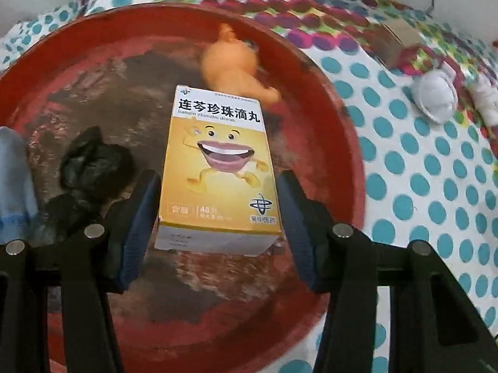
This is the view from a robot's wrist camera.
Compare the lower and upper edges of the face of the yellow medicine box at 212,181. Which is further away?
the upper edge
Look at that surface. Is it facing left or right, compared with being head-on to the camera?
right
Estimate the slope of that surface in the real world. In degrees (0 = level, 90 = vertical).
15°
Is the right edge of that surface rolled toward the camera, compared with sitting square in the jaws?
no
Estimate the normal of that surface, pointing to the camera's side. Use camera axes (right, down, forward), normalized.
(0.28, -0.51, -0.81)
